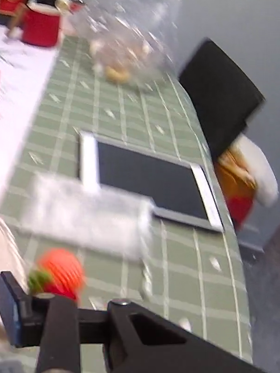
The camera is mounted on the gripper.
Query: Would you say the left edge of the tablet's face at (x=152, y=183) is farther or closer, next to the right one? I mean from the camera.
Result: closer
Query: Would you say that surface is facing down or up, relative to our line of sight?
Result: up
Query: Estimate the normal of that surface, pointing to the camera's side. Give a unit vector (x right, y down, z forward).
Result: x=0.39, y=-0.73, z=-0.56
